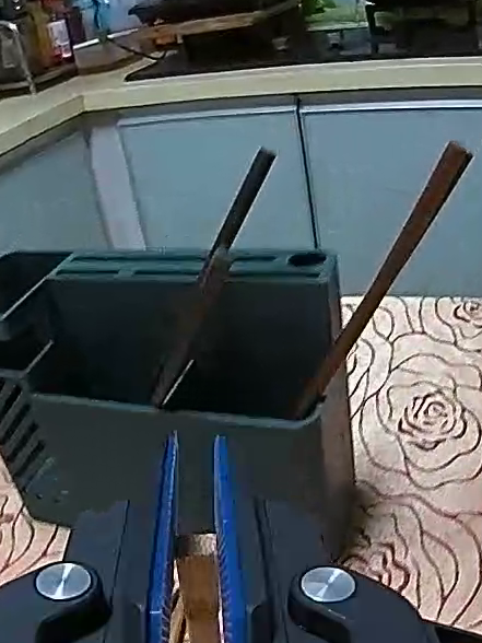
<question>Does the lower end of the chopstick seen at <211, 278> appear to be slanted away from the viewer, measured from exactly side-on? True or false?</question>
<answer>True.</answer>
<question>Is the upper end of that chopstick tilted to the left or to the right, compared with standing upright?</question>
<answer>To the right.</answer>
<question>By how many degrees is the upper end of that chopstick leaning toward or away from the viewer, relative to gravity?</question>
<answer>Toward the viewer by 5 deg.</answer>
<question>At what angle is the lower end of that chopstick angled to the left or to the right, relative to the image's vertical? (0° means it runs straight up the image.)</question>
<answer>To the left by 23 deg.</answer>
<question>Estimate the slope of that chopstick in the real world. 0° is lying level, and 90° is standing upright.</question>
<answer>60 deg.</answer>
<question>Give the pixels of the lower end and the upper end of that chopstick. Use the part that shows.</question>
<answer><157, 408> and <265, 148></answer>
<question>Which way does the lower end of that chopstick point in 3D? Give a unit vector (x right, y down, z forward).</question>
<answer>(-0.36, 0.80, 0.48)</answer>
